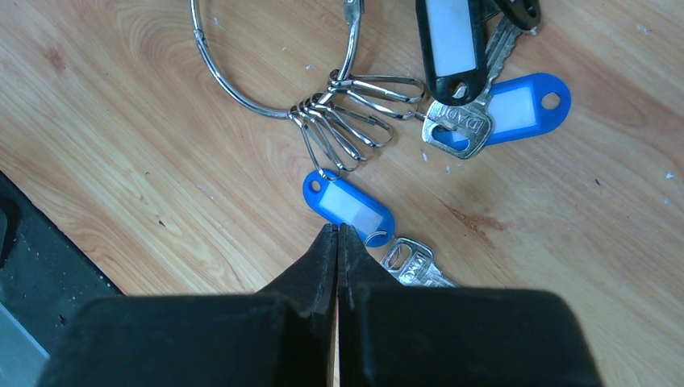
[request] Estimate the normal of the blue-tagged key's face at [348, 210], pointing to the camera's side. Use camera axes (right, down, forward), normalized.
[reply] x=-0.35, y=0.19, z=-0.92
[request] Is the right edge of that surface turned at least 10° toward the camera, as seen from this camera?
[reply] Yep
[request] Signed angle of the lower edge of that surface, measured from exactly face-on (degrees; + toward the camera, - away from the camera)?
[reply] -14
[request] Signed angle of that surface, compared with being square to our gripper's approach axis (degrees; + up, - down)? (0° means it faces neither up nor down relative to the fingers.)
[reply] 39
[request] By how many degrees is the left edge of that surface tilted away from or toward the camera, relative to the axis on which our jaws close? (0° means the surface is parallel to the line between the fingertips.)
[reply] 20° away
